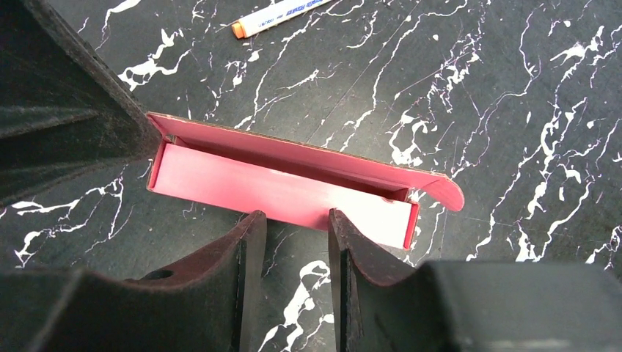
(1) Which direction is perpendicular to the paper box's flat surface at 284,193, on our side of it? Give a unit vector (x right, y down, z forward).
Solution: [0.09, 0.11, -0.99]
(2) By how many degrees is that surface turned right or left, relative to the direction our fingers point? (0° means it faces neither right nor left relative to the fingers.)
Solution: Right by 6 deg.
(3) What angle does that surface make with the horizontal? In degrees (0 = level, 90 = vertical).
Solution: 11 deg.
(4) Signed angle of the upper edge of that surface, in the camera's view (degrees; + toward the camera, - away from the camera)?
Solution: 10
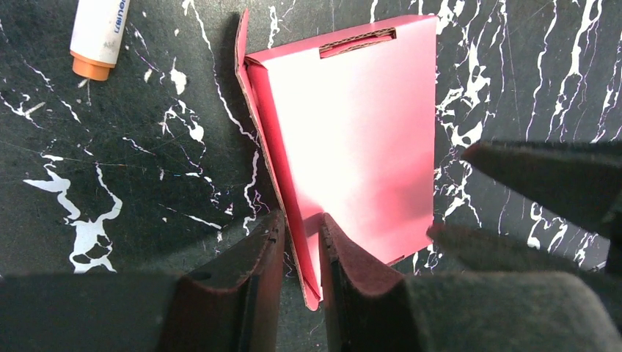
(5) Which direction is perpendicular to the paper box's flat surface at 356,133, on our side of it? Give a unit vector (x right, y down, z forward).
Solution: [0.42, 0.39, -0.82]
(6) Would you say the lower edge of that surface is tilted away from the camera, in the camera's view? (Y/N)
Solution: Y
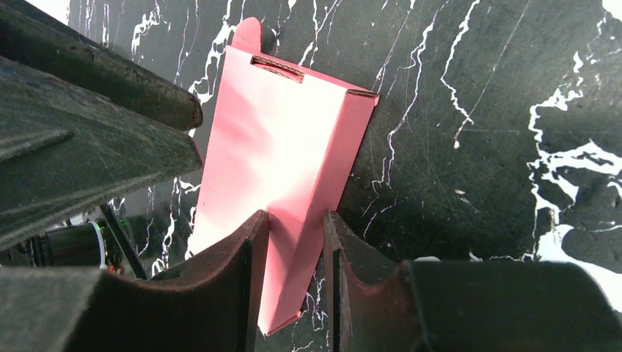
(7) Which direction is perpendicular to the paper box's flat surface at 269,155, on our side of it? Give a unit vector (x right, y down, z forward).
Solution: [-0.61, 0.09, -0.79]
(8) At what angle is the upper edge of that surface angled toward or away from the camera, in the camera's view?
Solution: Toward the camera by 3 deg.
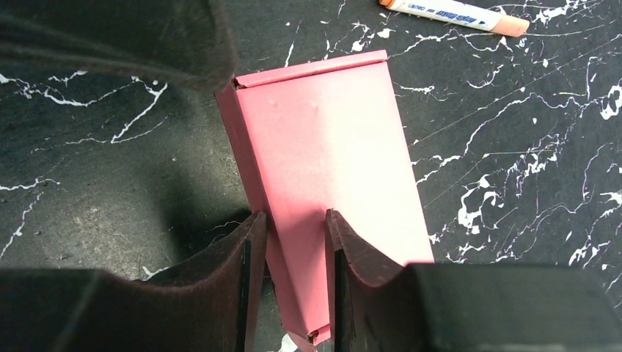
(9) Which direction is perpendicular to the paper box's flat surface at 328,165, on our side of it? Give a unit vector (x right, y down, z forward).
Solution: [0.35, -0.01, -0.94]
